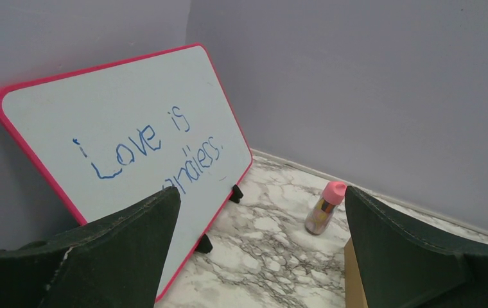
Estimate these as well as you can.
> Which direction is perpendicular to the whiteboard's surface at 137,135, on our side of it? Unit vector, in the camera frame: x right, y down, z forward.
x=0.85, y=-0.20, z=-0.48
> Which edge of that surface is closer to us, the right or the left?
the left edge
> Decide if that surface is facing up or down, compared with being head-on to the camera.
up
